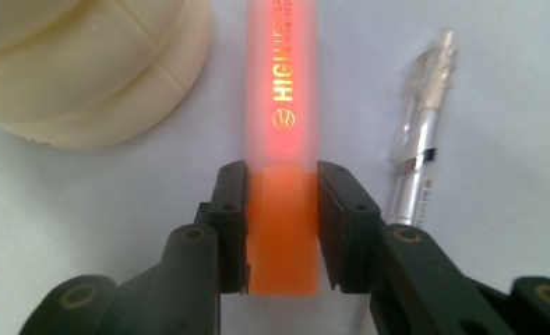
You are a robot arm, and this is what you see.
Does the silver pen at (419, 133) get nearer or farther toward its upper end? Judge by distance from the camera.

Farther

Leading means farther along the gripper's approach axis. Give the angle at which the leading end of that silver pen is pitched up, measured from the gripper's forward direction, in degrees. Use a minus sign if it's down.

63

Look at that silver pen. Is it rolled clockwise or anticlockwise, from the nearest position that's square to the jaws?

Clockwise

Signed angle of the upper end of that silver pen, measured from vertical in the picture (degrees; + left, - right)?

-11

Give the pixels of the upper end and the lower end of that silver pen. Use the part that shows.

(438, 31) and (402, 225)

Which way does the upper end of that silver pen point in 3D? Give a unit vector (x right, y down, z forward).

(0.25, -0.95, 0.16)

